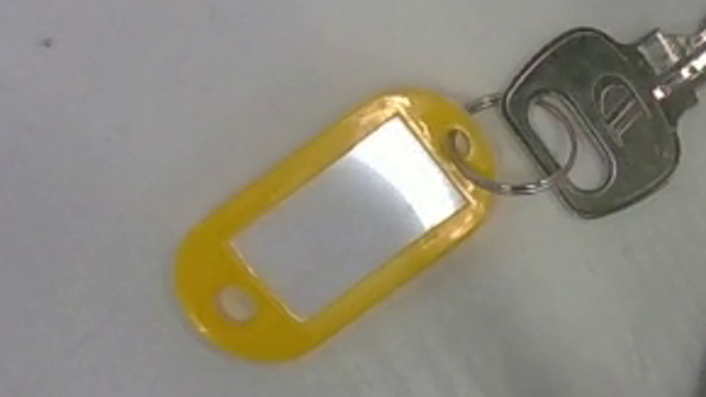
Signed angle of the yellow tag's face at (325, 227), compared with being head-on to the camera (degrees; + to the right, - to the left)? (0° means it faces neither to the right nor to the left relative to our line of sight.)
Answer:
-18
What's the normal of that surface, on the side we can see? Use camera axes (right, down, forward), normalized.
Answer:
x=-0.28, y=0.01, z=-0.96
